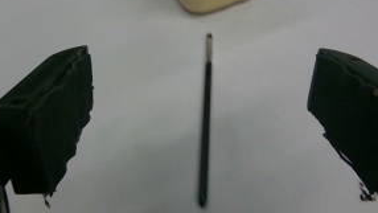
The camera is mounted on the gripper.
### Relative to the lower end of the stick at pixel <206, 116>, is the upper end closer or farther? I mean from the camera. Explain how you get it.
Ends: upper <209, 33>; lower <202, 208>
Axis, lower to upper (right, down, forward): x=0.08, y=-0.90, z=0.44
Result: Farther.

